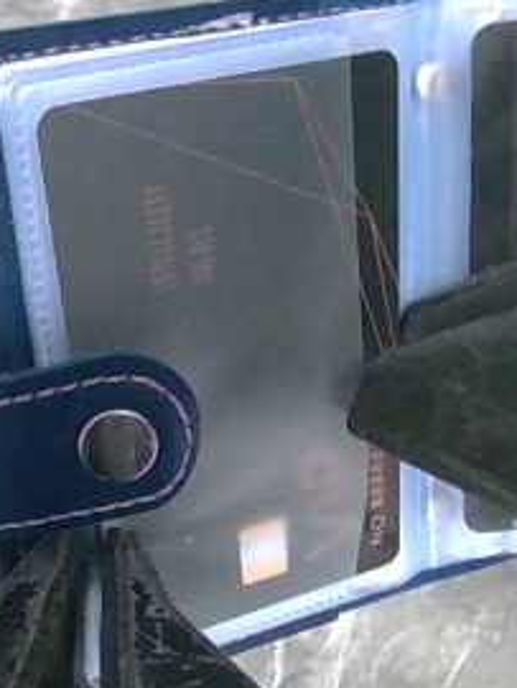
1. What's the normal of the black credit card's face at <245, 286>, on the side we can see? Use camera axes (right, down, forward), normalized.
x=0.46, y=0.25, z=-0.85
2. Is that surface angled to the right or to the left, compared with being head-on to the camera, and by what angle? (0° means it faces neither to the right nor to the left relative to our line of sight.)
27° right.
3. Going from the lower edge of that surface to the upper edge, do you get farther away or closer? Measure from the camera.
Closer.
